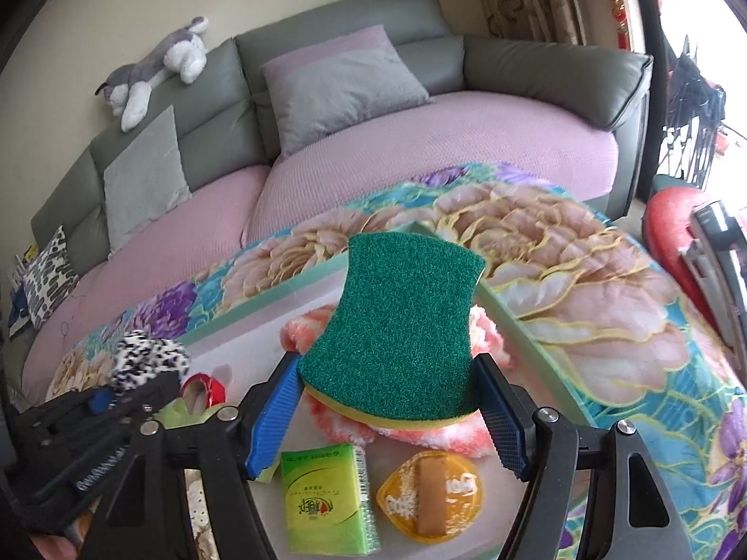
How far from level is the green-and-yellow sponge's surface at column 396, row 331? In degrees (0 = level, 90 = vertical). 21 deg
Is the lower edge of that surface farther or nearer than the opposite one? nearer
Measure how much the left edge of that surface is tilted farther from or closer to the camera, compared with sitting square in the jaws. 1 deg closer
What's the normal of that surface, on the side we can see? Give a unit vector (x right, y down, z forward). [0.00, -0.60, -0.80]
